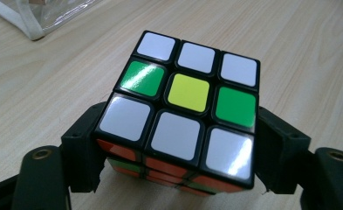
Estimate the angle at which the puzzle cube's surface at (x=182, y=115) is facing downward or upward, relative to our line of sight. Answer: 22° up
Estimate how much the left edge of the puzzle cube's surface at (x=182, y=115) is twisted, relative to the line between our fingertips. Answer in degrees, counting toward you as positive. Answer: 3
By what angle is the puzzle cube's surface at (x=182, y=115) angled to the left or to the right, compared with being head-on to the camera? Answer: 11° right
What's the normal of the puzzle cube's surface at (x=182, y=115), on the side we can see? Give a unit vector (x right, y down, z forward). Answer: (0.12, -0.42, -0.90)
